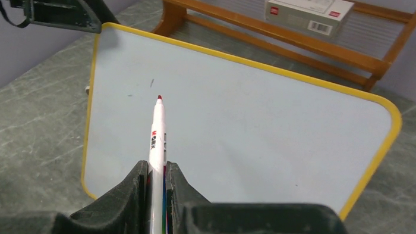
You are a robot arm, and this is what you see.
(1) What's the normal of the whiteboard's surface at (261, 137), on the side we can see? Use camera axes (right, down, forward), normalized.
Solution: (-0.29, 0.22, -0.93)
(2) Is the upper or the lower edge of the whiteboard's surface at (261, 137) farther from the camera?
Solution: lower
